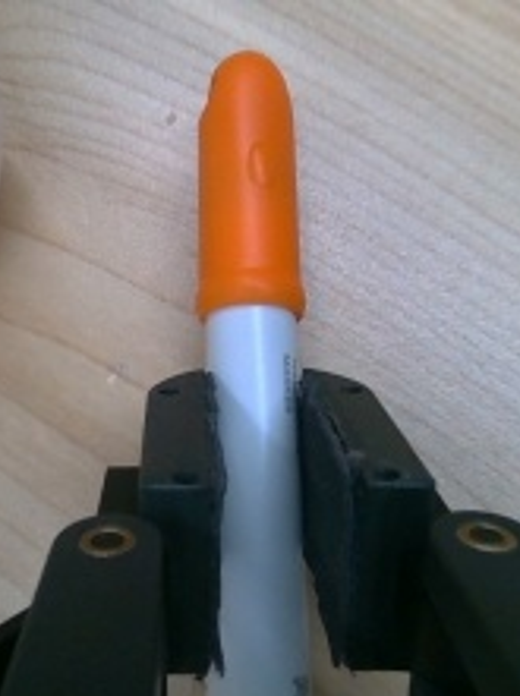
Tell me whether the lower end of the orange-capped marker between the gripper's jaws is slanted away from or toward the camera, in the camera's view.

toward

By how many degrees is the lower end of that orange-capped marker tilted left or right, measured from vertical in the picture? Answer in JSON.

{"direction": "none", "degrees": 0}

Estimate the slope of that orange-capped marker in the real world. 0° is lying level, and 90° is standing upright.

0 deg

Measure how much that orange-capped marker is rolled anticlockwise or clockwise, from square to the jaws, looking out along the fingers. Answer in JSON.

{"direction": "clockwise", "degrees": 1}

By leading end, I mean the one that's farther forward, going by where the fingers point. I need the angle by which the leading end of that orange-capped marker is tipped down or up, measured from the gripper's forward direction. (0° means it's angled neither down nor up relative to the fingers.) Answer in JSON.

{"direction": "up", "degrees": 59}

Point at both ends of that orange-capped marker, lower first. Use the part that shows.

(248,318) and (246,52)

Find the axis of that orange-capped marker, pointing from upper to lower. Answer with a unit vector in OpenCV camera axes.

(0.01, 0.96, -0.28)

